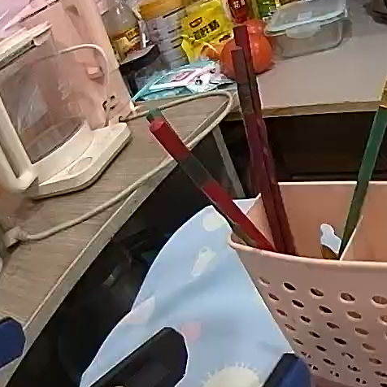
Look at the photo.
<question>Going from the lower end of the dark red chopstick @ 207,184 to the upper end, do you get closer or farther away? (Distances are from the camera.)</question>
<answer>Closer.</answer>
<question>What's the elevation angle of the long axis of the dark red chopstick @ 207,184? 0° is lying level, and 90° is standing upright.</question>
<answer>73 degrees.</answer>
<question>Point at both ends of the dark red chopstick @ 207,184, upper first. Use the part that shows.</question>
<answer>149,112 and 268,254</answer>
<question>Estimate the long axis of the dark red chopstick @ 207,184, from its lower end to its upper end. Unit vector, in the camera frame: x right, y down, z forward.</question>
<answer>(-0.53, -0.56, -0.63)</answer>
